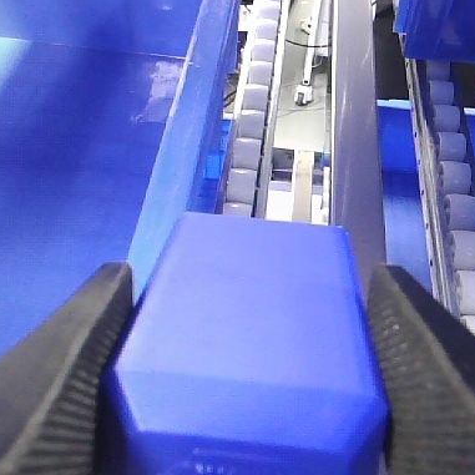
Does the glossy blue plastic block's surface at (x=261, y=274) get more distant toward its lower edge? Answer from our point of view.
No.
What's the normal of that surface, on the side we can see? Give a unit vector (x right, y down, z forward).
[0.05, -0.91, -0.41]
